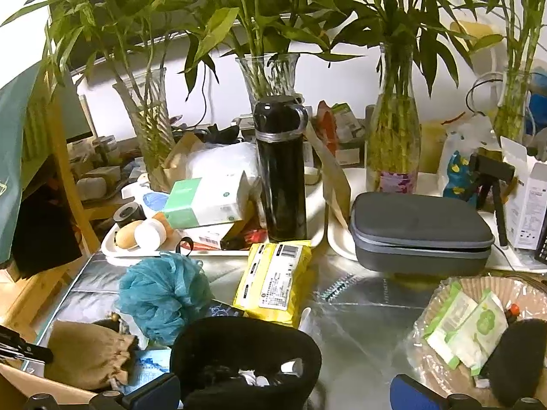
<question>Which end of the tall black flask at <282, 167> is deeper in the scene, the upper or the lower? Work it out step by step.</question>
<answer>Ends: upper <280, 95>; lower <284, 241>
Axis, lower to upper (right, down, forward): x=-0.04, y=-0.83, z=-0.56
Result: lower</answer>
